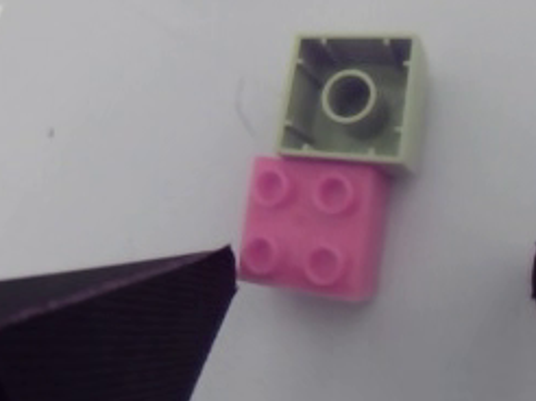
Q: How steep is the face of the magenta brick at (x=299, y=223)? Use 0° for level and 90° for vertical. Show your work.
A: Normal (right, down, forward): x=-0.39, y=-0.11, z=-0.91
Up: x=-0.44, y=-0.13, z=-0.89
Result: 4 deg
